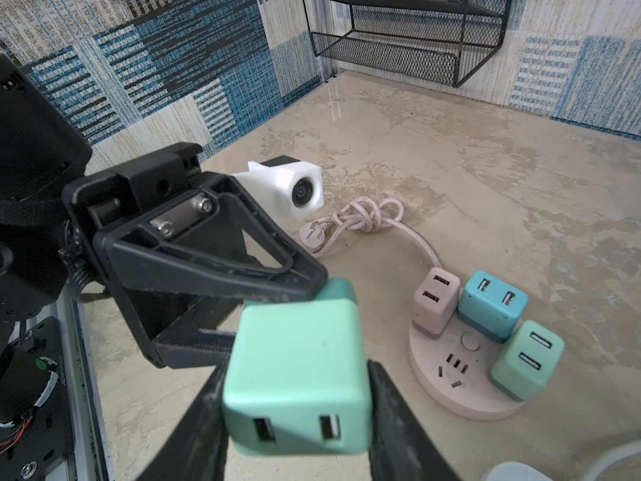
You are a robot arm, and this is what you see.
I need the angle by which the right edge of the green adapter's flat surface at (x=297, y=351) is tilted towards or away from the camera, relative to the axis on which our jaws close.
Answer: towards by 8 degrees
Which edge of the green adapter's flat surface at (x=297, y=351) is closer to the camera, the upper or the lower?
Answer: lower
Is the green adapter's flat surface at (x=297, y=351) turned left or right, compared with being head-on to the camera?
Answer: left
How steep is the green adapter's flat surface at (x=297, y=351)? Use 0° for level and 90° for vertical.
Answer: 15 degrees
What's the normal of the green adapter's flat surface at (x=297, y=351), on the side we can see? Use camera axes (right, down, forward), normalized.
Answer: (-0.09, -0.80, -0.60)
